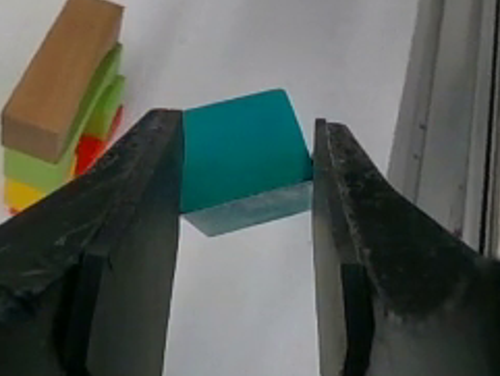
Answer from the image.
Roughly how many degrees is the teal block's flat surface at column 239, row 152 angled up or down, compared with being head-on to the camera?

45 deg up

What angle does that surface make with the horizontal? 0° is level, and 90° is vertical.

25 deg

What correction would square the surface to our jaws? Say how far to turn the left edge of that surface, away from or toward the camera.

turn it 8 deg toward the camera

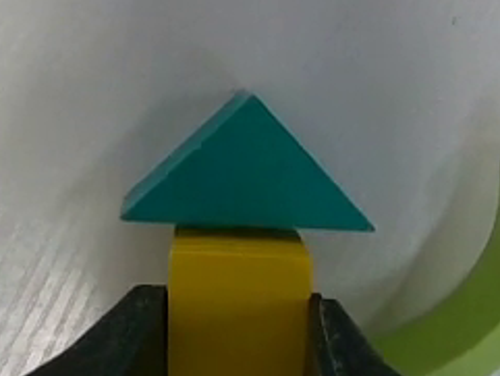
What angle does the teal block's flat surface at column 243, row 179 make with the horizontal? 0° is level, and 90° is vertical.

0 deg

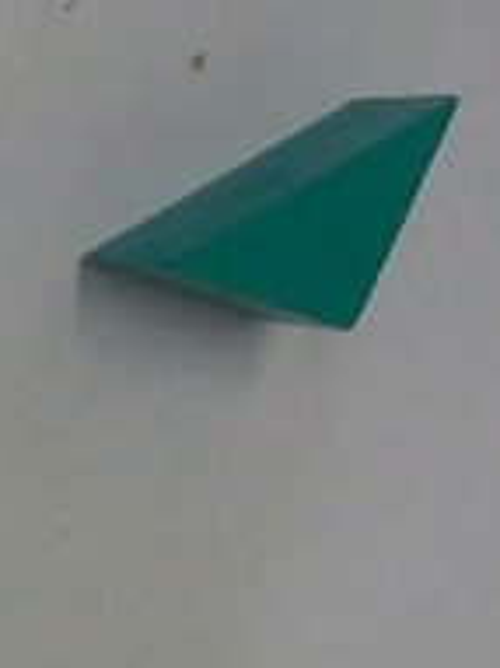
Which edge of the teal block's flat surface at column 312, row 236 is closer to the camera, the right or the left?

left

